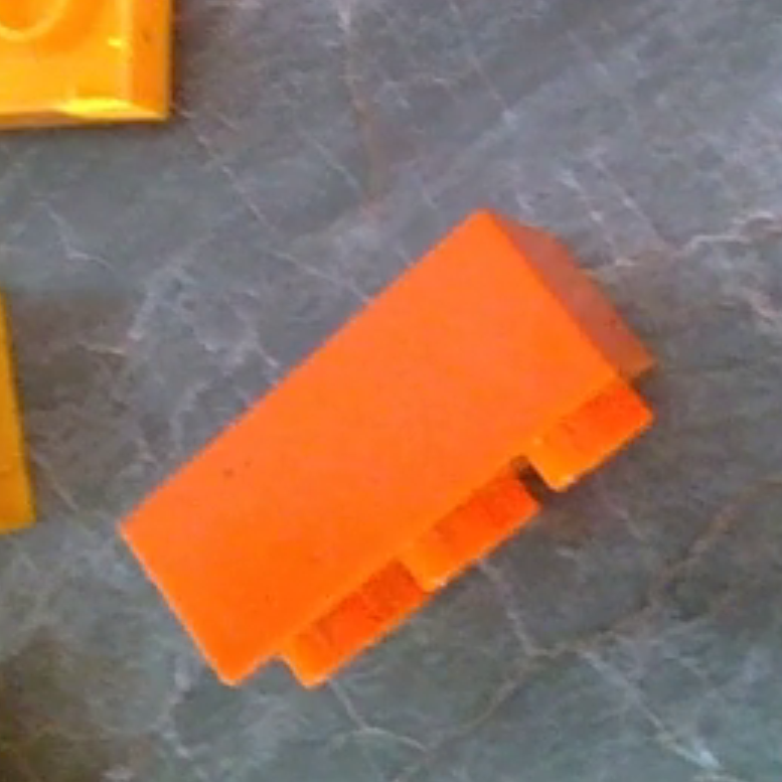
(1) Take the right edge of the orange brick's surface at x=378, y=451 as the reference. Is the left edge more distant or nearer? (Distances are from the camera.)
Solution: More distant.
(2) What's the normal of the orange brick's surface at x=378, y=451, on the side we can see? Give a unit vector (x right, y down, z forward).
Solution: x=-0.34, y=0.08, z=-0.94
